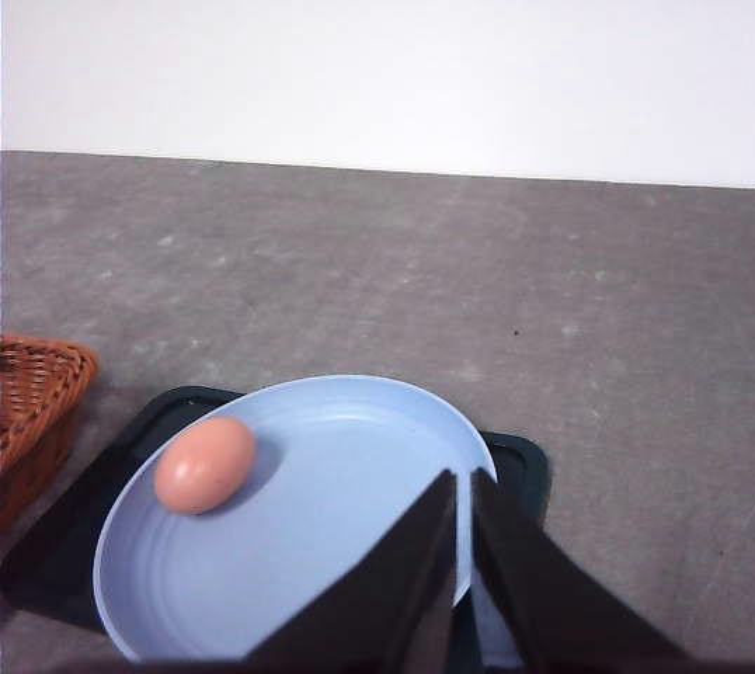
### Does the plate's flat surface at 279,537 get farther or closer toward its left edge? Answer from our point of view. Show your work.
Normal (right, down, forward): x=-0.11, y=-0.78, z=-0.61
Result: Farther

